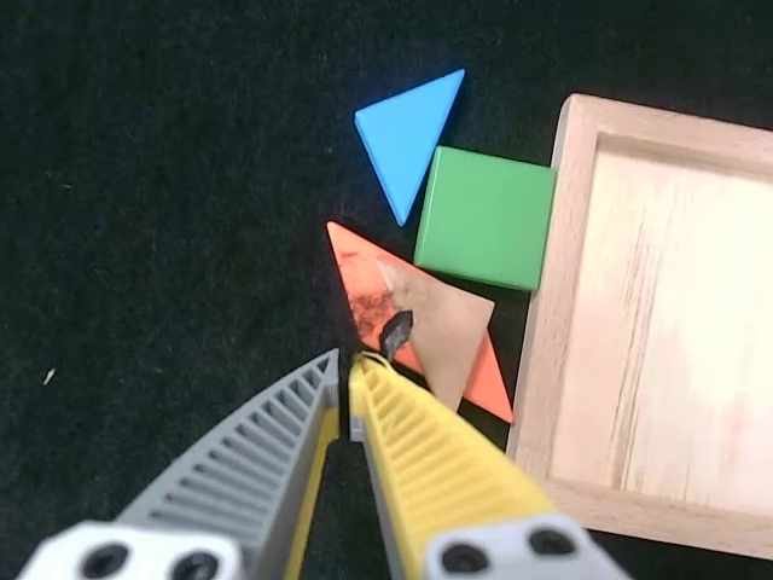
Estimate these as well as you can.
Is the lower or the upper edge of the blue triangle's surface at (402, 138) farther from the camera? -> Upper.
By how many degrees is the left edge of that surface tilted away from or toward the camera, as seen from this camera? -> 6° toward.
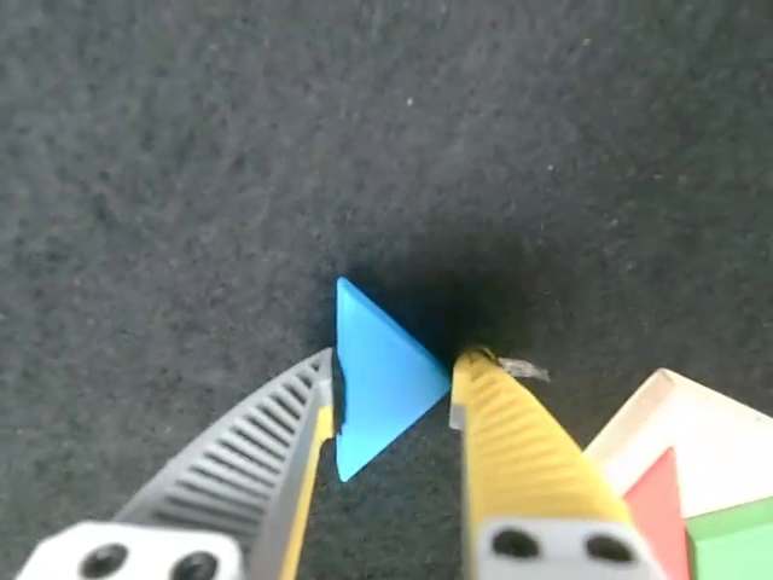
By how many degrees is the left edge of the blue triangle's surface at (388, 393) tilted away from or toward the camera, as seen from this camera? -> 4° toward.
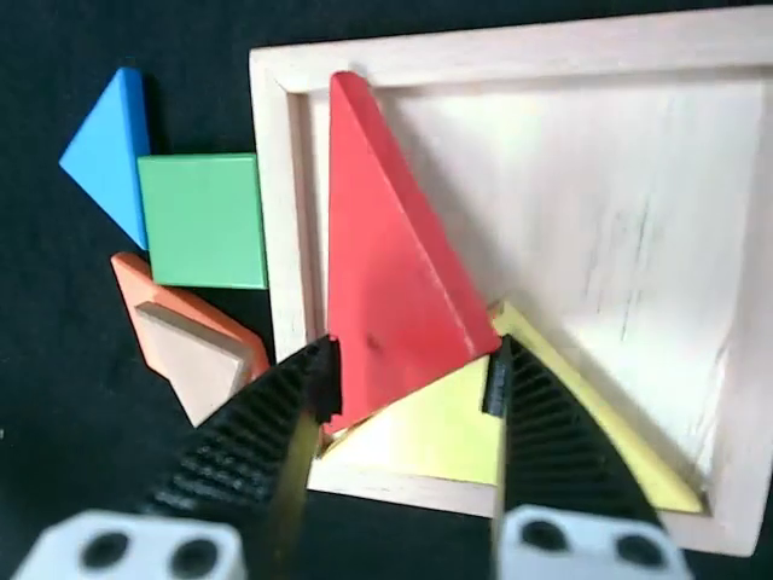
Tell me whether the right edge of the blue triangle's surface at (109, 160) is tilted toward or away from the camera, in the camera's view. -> Toward.
